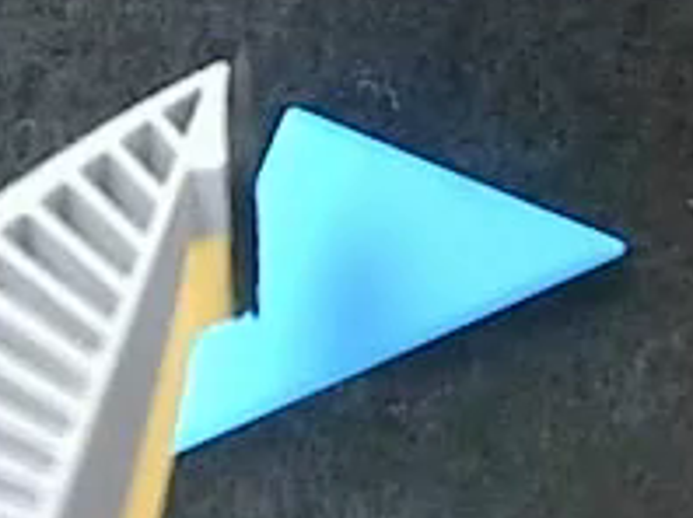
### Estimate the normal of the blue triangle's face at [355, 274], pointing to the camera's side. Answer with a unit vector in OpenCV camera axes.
(0.04, 0.16, -0.99)

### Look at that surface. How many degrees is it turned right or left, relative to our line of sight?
Right by 3 degrees

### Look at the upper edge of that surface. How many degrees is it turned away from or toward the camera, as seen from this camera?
Toward by 10 degrees

